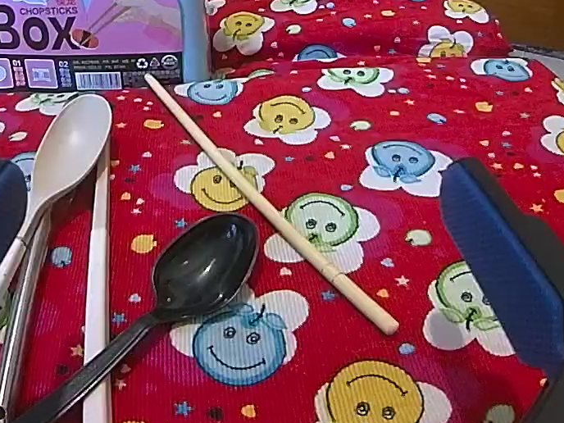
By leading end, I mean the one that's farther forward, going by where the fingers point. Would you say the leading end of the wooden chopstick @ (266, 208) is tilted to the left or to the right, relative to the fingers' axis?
left
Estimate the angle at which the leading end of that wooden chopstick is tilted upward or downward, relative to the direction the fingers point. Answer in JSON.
{"direction": "up", "degrees": 4}
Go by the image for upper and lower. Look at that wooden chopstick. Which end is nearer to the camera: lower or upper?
lower
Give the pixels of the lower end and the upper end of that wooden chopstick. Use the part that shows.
(393, 333) and (144, 75)
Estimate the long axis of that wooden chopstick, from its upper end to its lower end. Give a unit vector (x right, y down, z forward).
[0.56, 0.57, -0.61]
